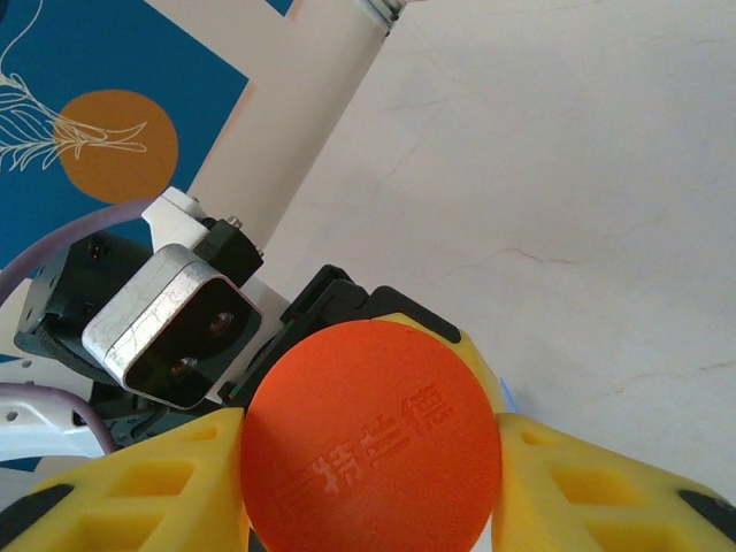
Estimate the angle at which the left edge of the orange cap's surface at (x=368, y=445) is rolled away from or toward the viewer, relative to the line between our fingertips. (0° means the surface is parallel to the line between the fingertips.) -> away from the viewer by 2 degrees
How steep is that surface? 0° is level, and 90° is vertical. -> 39 degrees
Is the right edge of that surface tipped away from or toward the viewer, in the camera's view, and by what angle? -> toward the viewer by 2 degrees
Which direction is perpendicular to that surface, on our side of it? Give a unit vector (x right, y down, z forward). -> (-0.04, -0.40, -0.91)
